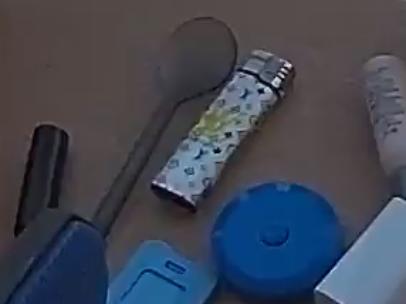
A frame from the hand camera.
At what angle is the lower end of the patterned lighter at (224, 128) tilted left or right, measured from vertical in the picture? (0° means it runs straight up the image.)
left by 38 degrees
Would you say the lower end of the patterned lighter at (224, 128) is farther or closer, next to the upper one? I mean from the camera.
closer
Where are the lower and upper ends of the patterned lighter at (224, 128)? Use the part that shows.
(168, 201) and (280, 55)
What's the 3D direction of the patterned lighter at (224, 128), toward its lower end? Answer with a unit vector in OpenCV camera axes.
(-0.57, 0.73, -0.39)
